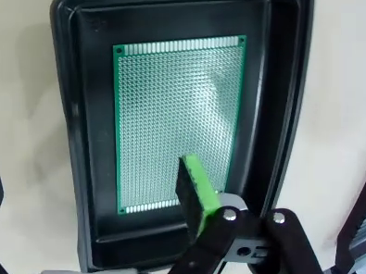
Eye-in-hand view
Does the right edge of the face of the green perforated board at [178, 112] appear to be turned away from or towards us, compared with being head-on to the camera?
Away from us

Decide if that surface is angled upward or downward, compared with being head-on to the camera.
Downward

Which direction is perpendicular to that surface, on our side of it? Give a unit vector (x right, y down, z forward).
x=0.35, y=0.52, z=-0.78

